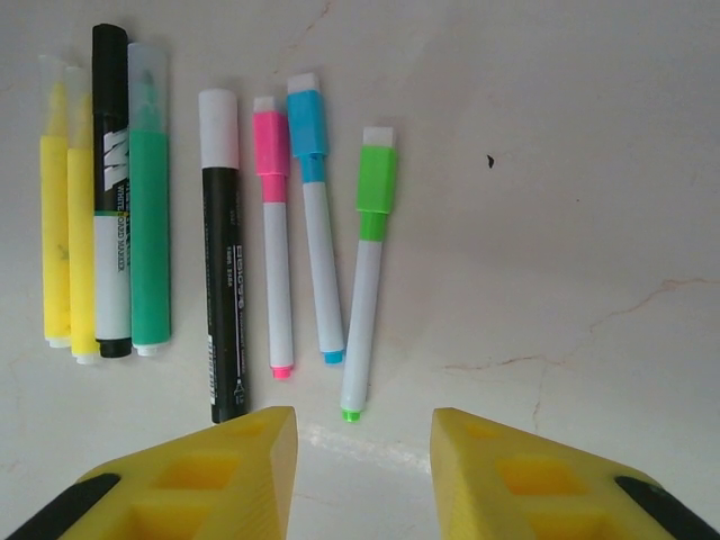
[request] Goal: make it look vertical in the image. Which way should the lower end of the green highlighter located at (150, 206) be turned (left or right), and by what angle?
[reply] Turn it 1 degree left.
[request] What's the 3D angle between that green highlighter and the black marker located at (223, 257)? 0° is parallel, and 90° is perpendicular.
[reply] 1 degree.
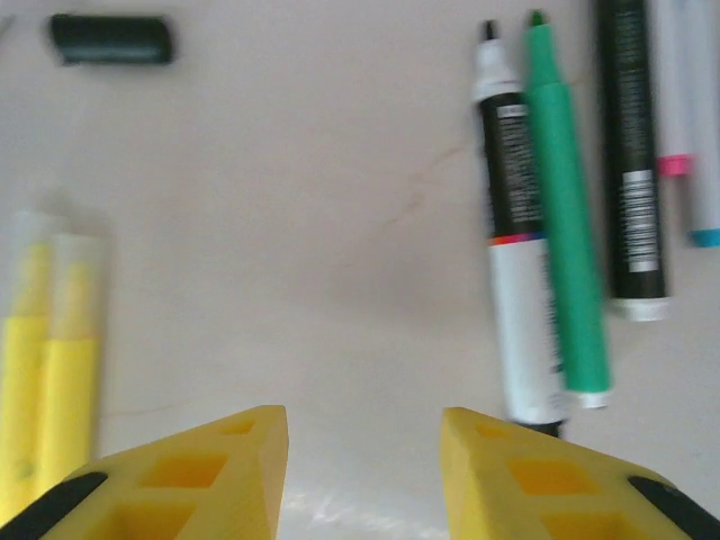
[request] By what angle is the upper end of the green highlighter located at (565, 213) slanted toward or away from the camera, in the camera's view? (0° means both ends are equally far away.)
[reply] 4 degrees away from the camera.
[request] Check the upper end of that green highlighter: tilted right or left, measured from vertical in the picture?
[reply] Left.
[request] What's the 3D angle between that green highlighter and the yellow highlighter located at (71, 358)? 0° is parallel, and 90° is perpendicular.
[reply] 10 degrees.
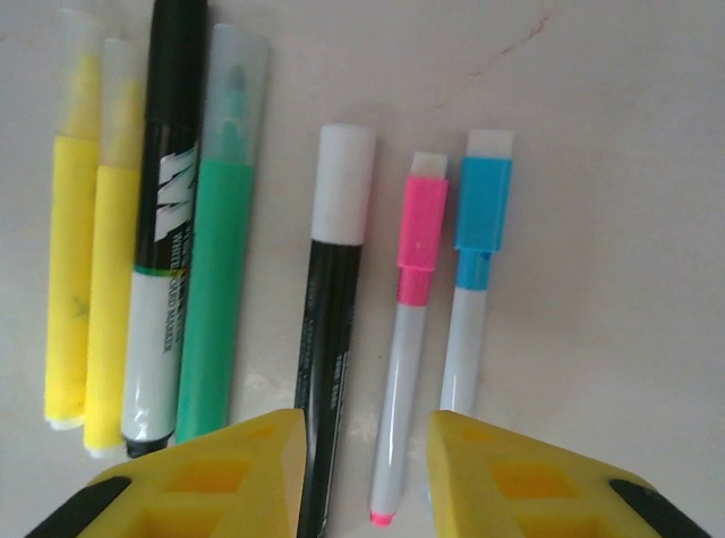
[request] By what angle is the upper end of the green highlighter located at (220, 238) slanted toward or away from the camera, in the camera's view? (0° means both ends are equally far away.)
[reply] 9 degrees toward the camera.
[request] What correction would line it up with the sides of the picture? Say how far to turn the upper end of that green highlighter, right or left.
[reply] Turn it 6 degrees left.
